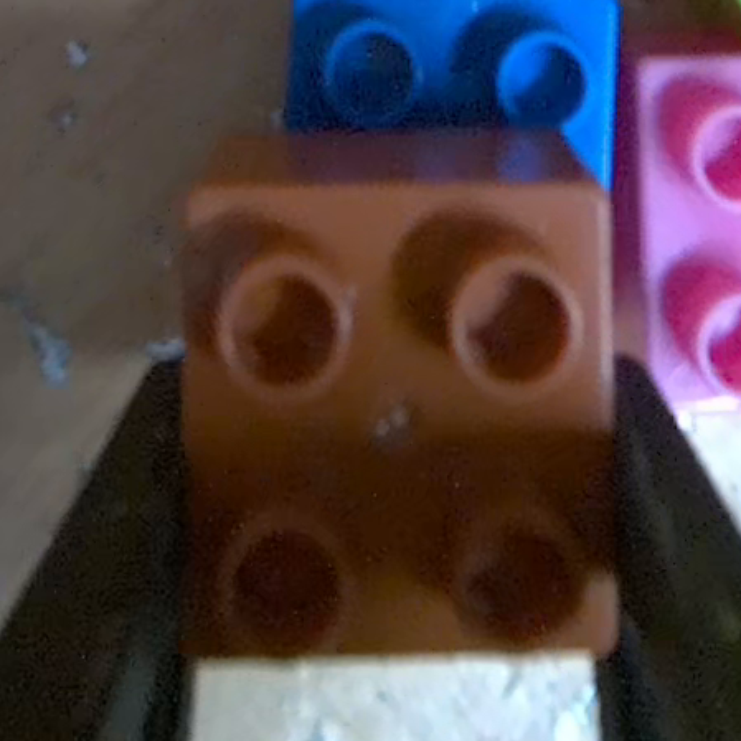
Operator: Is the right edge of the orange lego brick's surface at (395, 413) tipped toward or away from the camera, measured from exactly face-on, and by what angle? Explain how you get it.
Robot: Normal (right, down, forward): [0.03, 0.39, -0.92]
Result: 3° away
